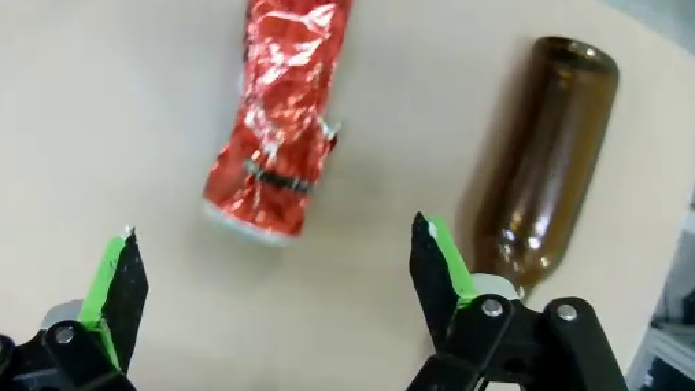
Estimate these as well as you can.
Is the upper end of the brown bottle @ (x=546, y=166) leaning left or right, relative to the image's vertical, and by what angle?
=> 19 degrees right
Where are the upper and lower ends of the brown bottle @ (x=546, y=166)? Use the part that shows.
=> (x=581, y=43) and (x=499, y=285)
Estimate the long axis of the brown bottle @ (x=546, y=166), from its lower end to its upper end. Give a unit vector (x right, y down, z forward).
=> (0.34, -0.93, -0.15)
